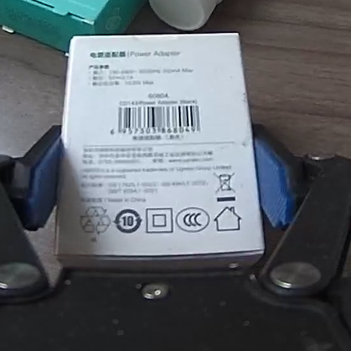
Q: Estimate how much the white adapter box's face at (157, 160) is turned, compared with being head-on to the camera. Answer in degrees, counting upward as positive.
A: 21
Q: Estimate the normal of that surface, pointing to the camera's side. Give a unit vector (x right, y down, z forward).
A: [0.01, -0.33, -0.94]
